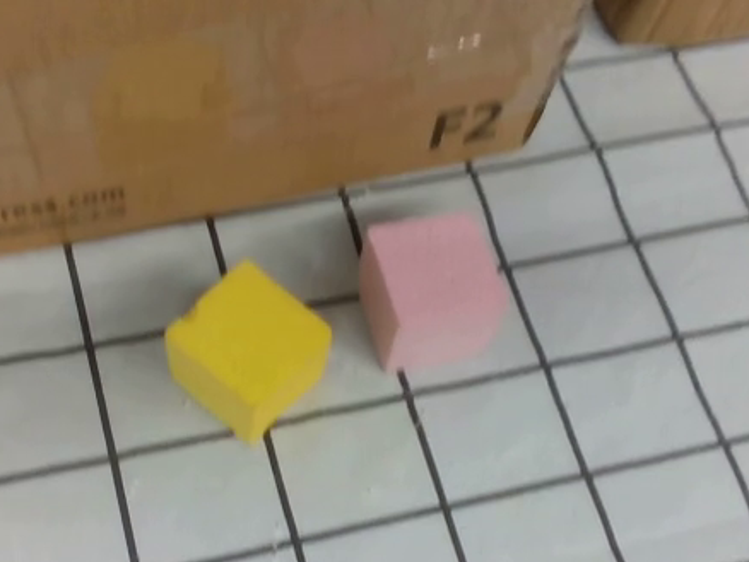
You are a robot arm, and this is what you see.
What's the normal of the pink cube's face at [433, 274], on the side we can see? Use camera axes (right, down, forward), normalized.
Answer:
[0.13, -0.52, -0.85]
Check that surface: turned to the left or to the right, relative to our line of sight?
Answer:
to the right
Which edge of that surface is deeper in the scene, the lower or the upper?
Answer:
the upper edge
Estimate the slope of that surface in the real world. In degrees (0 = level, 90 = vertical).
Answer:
1°
